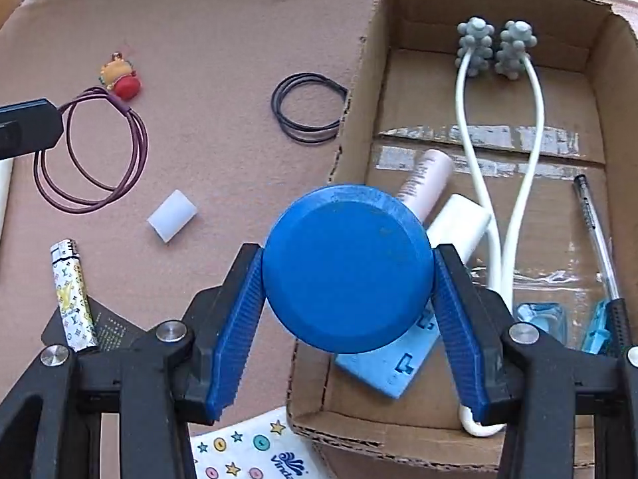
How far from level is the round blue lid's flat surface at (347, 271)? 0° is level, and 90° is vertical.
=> 19 degrees.
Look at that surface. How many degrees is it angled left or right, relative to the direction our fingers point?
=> Left by 3 degrees.
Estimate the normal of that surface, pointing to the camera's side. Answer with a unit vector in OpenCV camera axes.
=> [-0.10, 0.01, -0.99]
